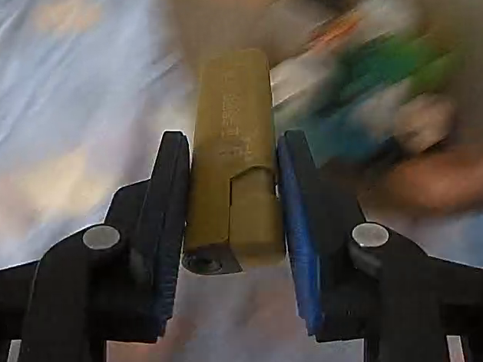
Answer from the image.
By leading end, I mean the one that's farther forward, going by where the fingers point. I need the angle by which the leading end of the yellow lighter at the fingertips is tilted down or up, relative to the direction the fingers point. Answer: 18 degrees up
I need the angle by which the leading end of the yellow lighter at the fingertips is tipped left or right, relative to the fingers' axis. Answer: 2 degrees right
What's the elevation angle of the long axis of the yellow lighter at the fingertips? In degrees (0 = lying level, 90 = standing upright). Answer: 11 degrees
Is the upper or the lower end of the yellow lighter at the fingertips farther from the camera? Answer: the upper end
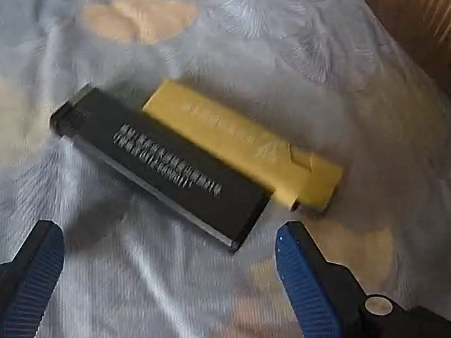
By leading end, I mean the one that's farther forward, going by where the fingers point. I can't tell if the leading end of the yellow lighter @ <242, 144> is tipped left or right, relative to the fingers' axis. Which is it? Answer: left
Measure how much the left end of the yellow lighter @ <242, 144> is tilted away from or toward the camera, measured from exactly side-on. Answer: 6 degrees away from the camera
